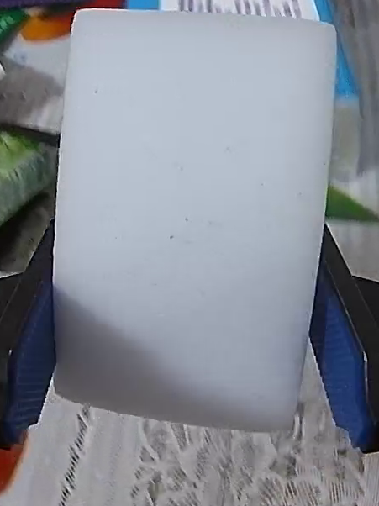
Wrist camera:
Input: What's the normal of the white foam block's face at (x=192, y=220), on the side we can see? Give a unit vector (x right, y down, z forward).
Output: x=-0.11, y=0.20, z=-0.97
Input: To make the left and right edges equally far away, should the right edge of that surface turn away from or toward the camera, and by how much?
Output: Turn it away from the camera by 6°.
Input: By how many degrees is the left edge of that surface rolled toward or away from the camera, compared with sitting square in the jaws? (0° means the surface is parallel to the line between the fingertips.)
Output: Away from the camera by 7°.
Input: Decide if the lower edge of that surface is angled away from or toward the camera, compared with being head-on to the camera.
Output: Away from the camera.
